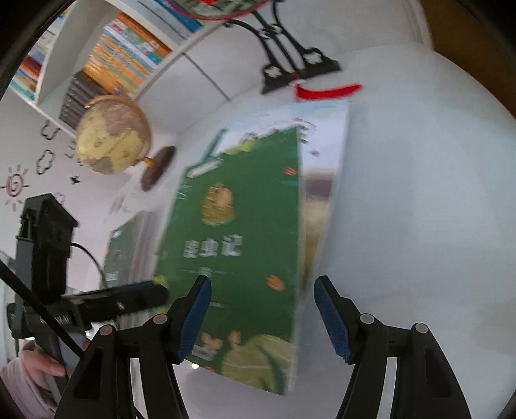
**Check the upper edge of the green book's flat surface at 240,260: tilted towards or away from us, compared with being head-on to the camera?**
away

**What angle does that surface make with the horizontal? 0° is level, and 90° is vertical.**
1°

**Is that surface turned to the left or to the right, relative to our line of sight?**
left

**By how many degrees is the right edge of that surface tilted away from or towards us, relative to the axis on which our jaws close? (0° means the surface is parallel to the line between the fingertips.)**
30° towards

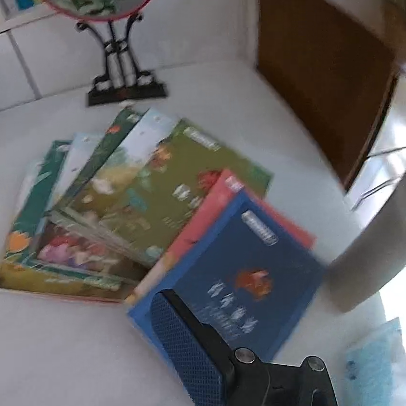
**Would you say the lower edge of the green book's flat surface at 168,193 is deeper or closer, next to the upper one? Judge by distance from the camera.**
closer

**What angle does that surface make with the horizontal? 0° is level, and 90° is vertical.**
12°

